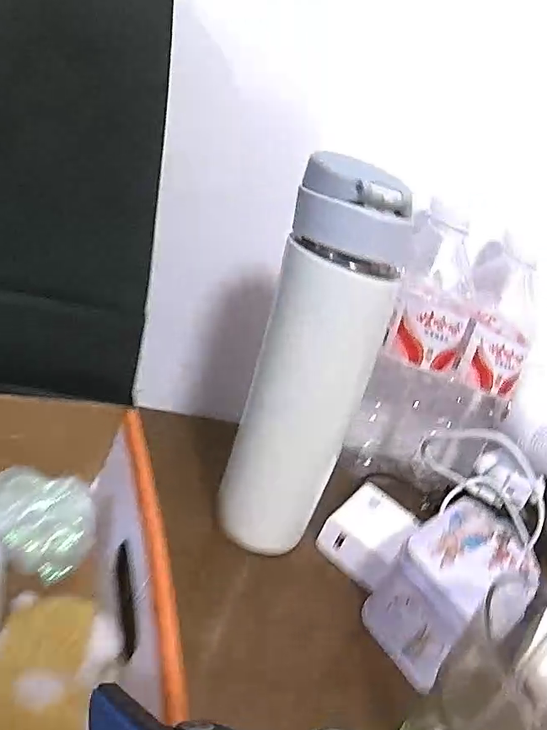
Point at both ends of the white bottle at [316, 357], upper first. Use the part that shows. [365, 163] and [246, 548]
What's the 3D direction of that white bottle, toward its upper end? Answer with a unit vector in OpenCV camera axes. x=0.28, y=-0.87, z=-0.41
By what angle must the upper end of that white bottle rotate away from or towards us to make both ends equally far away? turn it 25 deg away from us
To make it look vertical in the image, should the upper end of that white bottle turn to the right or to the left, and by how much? turn it 17 deg left
